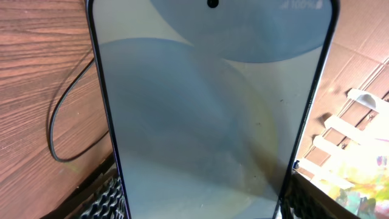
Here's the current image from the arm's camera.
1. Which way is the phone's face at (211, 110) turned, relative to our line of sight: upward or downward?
Downward.
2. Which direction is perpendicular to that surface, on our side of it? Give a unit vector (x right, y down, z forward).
[-0.06, 0.40, -0.91]
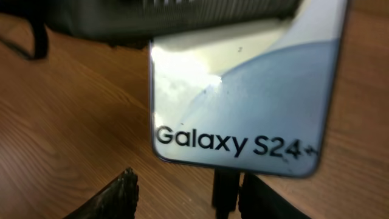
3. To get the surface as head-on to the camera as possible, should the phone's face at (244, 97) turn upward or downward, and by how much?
Turn it upward by 5 deg.
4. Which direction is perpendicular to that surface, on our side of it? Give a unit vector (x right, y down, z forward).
[-0.22, 0.15, -0.96]
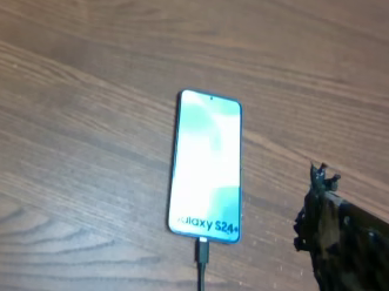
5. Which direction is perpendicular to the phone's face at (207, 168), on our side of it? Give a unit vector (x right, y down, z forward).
[0.36, -0.26, -0.90]
